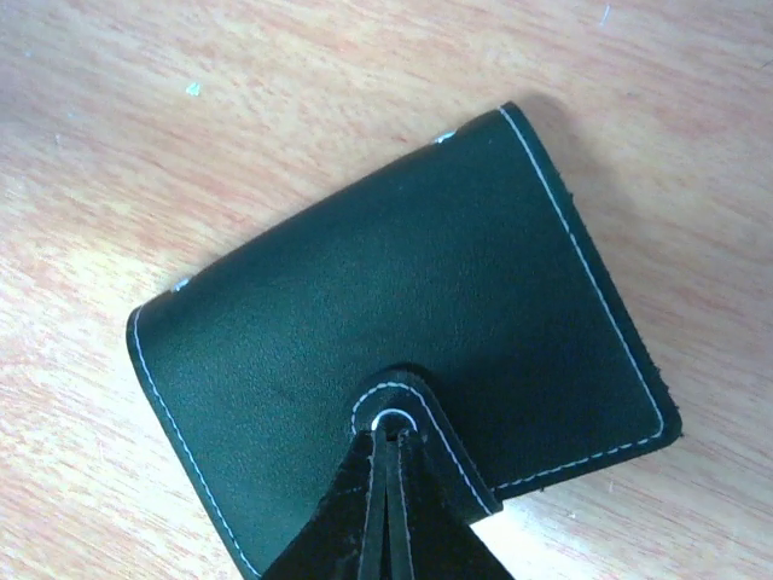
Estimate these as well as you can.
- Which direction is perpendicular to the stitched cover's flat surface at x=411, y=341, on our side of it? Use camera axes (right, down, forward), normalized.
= x=-0.18, y=0.08, z=-0.98
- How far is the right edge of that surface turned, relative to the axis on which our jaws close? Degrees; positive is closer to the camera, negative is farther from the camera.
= 10
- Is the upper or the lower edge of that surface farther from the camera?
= lower
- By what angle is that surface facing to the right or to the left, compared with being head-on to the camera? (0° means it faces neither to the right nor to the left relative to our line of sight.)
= left by 8 deg
